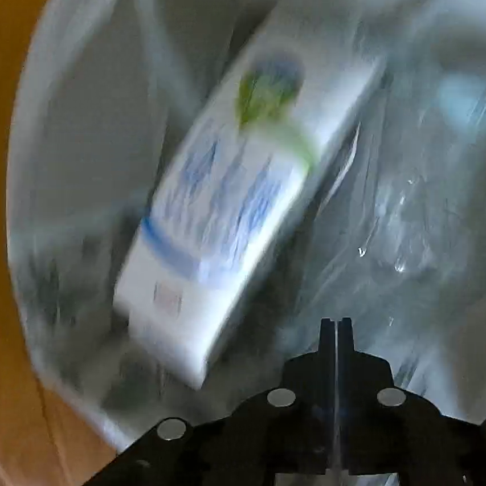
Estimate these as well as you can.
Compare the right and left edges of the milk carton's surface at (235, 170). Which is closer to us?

The right edge

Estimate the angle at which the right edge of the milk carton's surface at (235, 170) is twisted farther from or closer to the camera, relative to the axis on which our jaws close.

5 degrees closer to the camera

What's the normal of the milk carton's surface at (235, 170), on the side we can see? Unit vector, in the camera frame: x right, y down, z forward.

x=-0.35, y=0.11, z=-0.93

